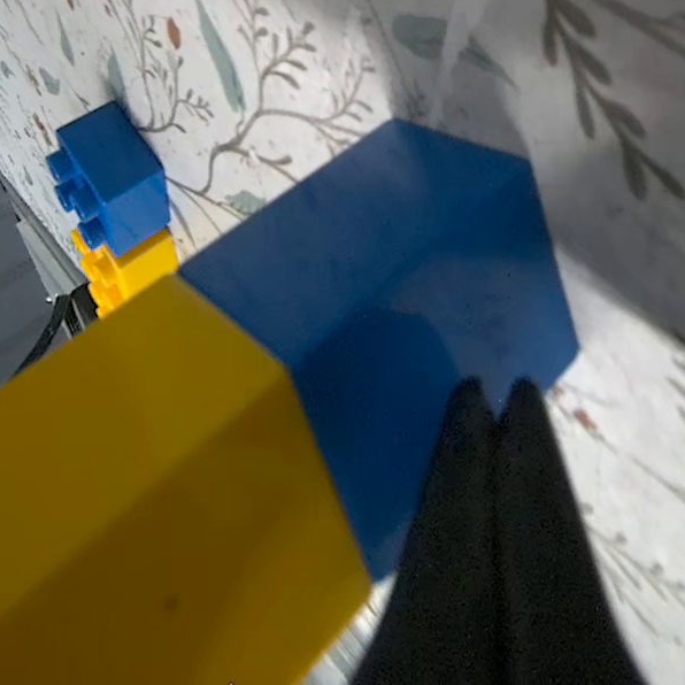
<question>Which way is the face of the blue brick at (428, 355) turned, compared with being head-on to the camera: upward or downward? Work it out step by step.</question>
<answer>Normal (right, down, forward): x=0.50, y=0.40, z=-0.77
Result: Down.</answer>
